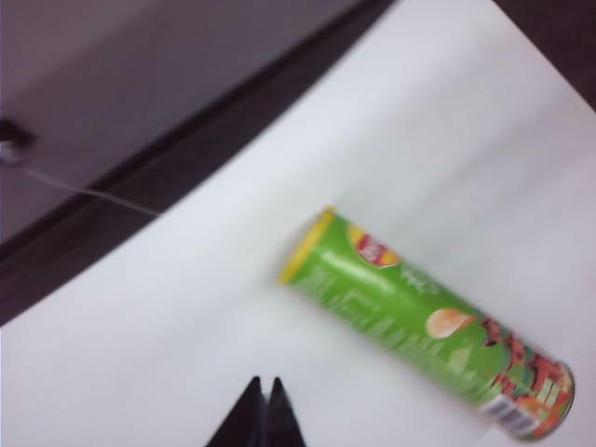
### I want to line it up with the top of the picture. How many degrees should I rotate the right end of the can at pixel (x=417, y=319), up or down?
Turn it up by 36°.

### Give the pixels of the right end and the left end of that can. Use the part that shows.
(x=560, y=423) and (x=304, y=236)

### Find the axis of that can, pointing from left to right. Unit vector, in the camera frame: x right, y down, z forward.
x=0.81, y=0.59, z=0.00

